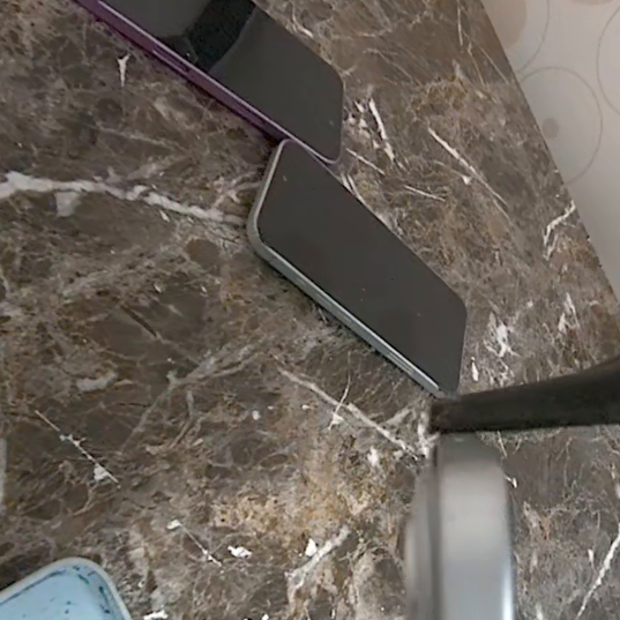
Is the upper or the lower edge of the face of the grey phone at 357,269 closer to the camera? The lower edge.
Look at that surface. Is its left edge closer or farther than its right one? Closer.
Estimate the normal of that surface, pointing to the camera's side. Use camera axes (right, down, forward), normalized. [0.64, -0.38, -0.67]
